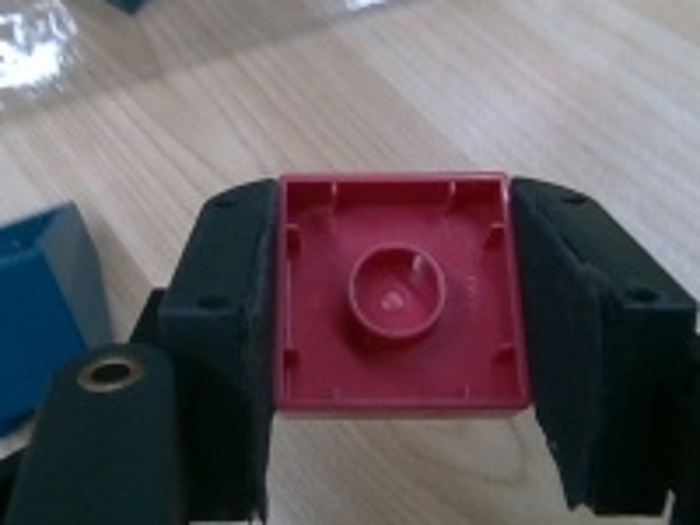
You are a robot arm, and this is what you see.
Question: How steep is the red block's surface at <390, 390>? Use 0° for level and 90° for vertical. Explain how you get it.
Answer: Normal (right, down, forward): (0.01, -0.31, -0.95)
Up: (-0.09, -0.32, -0.94)
Result: 6°

